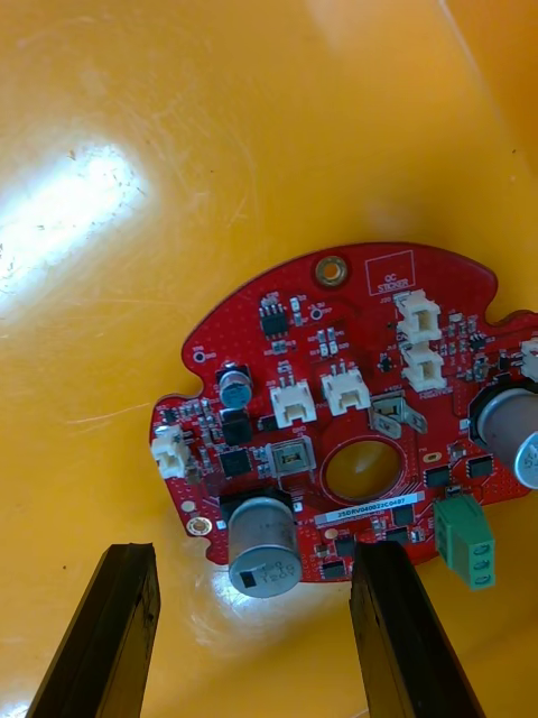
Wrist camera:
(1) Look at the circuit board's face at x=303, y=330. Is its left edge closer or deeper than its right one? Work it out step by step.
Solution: Normal (right, down, forward): x=0.10, y=0.42, z=-0.90
Result: Closer
